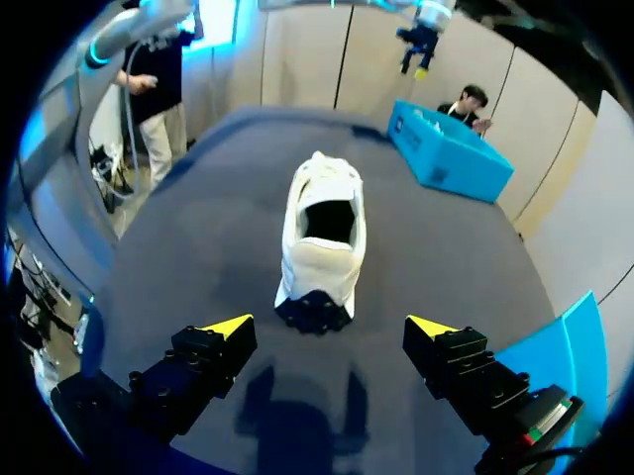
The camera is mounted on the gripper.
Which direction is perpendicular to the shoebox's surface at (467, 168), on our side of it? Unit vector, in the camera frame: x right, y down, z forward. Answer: (-0.02, 0.75, -0.66)
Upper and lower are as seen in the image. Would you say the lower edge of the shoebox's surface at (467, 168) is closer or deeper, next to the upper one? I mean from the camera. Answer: Deeper
